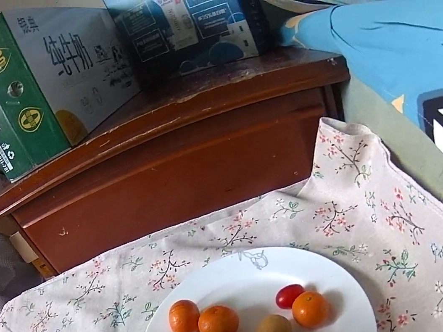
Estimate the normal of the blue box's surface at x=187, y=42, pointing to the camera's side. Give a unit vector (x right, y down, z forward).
[-0.35, 0.49, -0.80]
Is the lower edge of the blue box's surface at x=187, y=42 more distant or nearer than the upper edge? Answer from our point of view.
More distant.
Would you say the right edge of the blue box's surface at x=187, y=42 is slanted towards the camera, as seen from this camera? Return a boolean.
True
